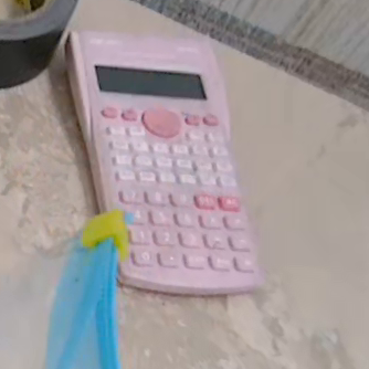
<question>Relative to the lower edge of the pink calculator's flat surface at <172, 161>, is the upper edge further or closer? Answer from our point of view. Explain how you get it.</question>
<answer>Normal (right, down, forward): x=0.47, y=-0.62, z=-0.62
Result: Further.</answer>
